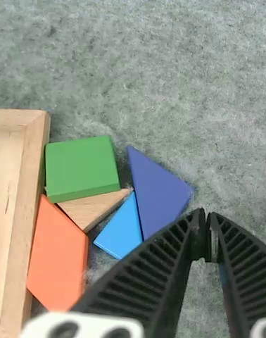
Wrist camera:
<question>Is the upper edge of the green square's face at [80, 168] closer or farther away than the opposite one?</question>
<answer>farther away</answer>
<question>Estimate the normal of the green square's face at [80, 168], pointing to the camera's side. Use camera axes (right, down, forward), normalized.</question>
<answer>[-0.04, -0.46, -0.89]</answer>
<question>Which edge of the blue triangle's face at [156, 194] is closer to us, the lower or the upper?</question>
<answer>lower</answer>
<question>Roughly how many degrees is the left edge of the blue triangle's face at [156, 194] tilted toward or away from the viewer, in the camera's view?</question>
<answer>0°</answer>
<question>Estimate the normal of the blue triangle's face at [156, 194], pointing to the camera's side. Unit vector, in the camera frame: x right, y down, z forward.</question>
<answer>[-0.05, -0.34, -0.94]</answer>
